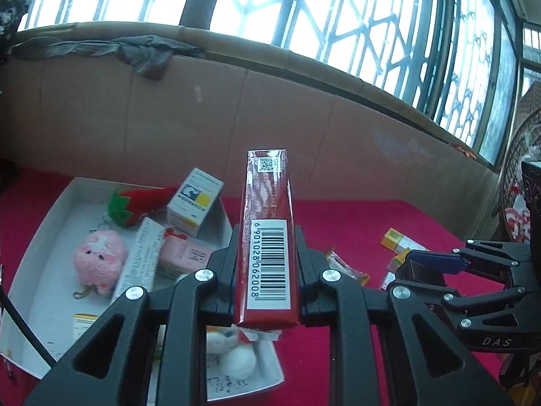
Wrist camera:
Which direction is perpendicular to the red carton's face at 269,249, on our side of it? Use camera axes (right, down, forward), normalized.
(-0.01, -0.64, -0.77)
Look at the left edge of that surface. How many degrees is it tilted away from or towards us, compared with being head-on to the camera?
away by 1°
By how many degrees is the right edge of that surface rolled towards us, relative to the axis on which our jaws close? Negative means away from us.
2
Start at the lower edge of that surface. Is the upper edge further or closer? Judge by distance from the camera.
further
